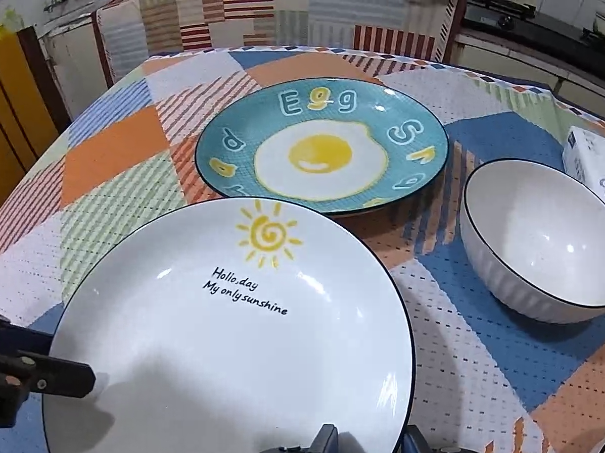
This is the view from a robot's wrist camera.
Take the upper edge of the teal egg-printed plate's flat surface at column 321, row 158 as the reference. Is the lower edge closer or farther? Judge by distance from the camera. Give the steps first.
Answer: Normal (right, down, forward): x=-0.08, y=-0.66, z=-0.75
Result: Closer
